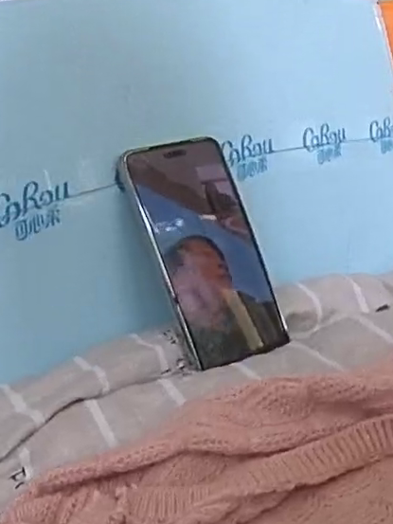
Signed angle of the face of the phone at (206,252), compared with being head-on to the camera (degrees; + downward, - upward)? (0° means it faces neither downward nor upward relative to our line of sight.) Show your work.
Normal (right, down, forward): (0.45, -0.27, -0.85)
Result: -18
